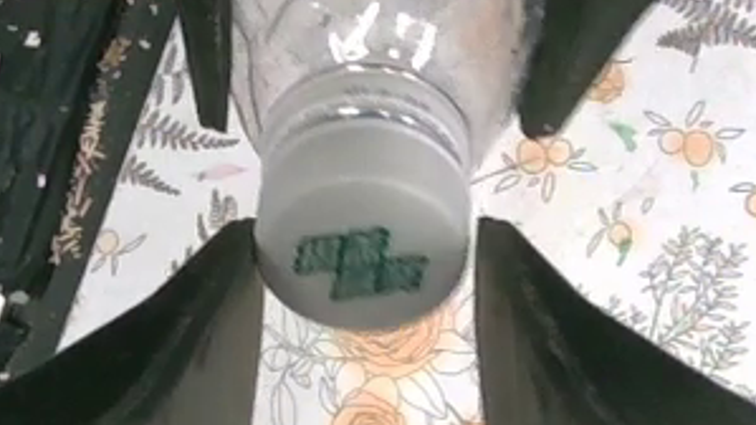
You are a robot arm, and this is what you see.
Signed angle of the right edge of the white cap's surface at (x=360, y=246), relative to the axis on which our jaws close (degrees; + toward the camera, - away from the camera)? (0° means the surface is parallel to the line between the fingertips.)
0
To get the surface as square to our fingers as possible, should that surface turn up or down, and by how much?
turn it 18° down
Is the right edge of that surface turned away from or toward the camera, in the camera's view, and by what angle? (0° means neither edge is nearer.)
2° toward the camera
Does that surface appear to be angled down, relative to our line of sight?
yes
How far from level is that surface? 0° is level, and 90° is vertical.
39°
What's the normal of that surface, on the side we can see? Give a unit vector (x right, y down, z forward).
(-0.02, 0.62, -0.79)
